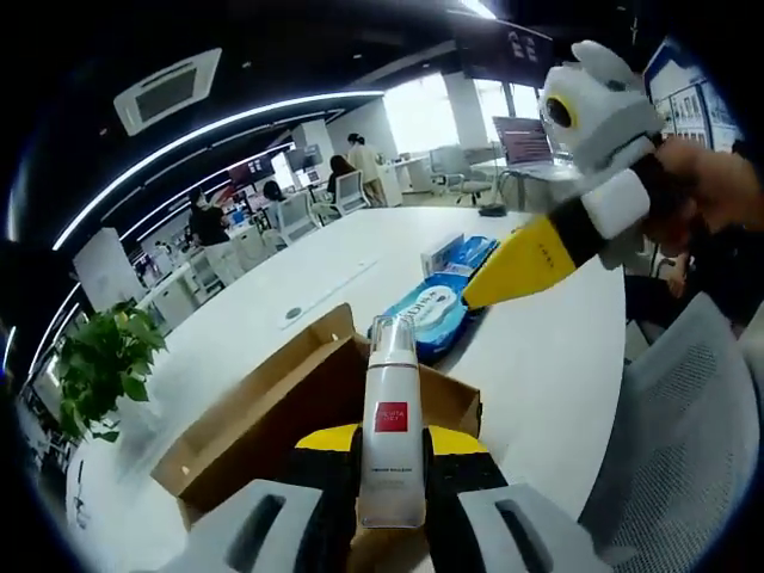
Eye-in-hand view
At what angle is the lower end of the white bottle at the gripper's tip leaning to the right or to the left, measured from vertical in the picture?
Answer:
0 degrees
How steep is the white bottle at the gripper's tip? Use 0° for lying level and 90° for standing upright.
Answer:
12 degrees
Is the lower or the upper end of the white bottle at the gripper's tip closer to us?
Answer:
Lower
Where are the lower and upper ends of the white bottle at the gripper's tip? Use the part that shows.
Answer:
x=392, y=527 and x=392, y=315
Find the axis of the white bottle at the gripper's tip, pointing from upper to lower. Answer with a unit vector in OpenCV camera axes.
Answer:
x=-0.03, y=0.69, z=-0.72
